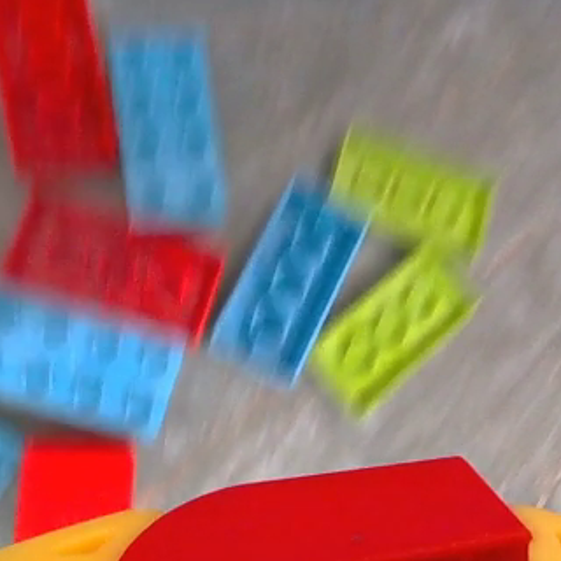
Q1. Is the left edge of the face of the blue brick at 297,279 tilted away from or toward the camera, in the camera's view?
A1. toward

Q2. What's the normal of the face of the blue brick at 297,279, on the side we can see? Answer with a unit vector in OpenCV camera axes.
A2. (0.22, -0.13, -0.97)

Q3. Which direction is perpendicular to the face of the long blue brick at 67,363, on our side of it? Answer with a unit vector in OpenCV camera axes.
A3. (0.25, -0.11, -0.96)

